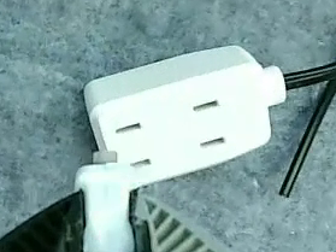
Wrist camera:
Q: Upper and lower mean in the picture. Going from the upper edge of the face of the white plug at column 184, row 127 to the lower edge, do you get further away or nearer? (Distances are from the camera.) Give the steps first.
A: Normal (right, down, forward): (0.26, 0.30, -0.92)
Result: Further away.
